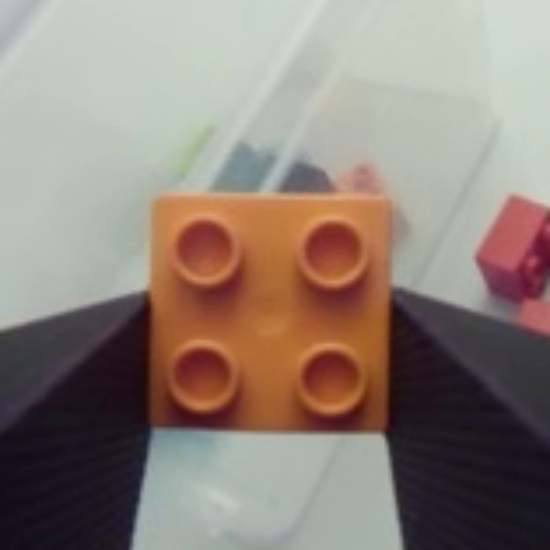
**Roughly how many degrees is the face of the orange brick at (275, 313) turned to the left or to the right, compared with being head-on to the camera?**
Right by 1 degree.

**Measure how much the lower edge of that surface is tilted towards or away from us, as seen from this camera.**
Away by 2 degrees.

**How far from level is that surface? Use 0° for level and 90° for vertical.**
37 degrees.

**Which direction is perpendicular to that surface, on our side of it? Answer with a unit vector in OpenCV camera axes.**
[0.01, -0.01, -1.00]

